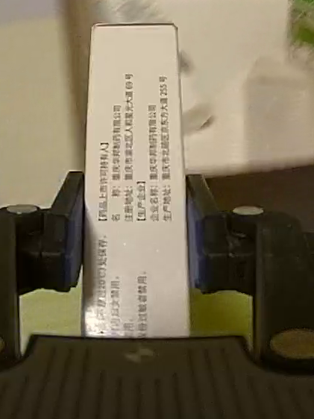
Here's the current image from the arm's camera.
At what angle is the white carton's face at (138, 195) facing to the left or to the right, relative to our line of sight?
2° right
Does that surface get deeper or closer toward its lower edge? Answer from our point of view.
closer
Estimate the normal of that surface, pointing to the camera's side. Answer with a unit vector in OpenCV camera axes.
[0.06, -0.25, -0.97]
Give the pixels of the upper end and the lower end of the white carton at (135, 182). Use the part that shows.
(128, 24) and (142, 338)
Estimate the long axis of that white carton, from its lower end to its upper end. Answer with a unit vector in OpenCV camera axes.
[-0.06, -0.97, 0.25]
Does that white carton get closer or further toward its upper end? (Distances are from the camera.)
further
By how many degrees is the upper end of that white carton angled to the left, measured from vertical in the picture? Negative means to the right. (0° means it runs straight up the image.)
3
